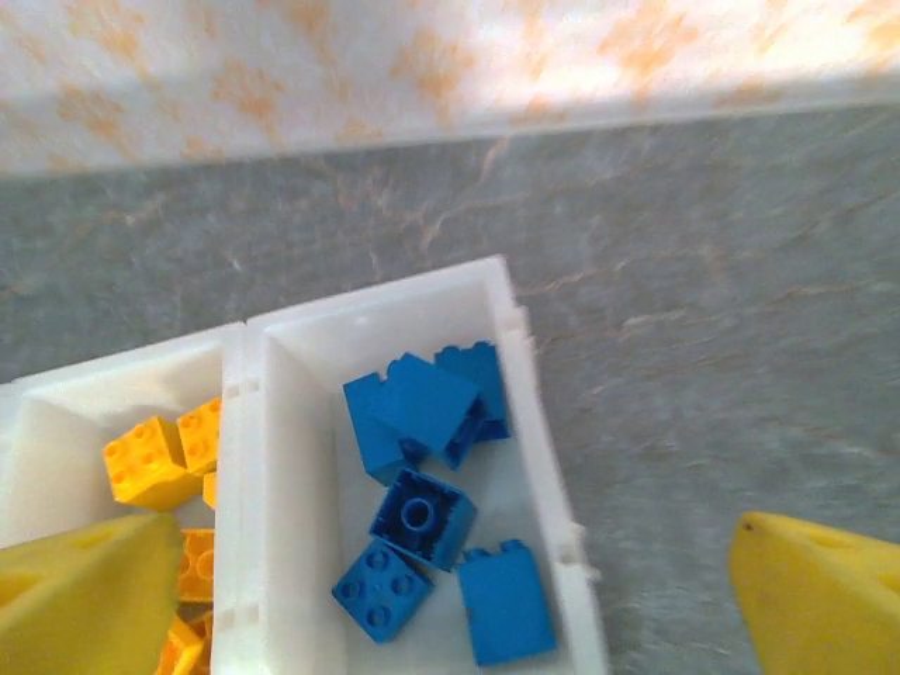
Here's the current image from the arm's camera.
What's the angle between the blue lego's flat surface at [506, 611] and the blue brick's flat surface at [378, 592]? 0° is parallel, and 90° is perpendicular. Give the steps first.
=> Normal (right, down, forward): x=-0.22, y=-0.46, z=-0.86
Other normal: x=-0.14, y=-0.42, z=-0.90
Result: 5 deg.
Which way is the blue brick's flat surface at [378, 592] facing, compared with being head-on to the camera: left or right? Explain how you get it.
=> Normal (right, down, forward): x=-0.14, y=-0.42, z=-0.90
Result: Left.
